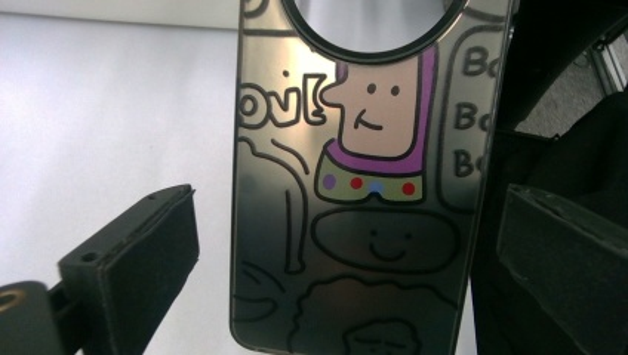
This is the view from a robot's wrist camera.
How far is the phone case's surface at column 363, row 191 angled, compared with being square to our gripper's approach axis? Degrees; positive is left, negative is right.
6

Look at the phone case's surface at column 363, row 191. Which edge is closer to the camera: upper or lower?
Upper.

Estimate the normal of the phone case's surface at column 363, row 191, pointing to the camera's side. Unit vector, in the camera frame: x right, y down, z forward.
[-0.10, 0.18, -0.98]

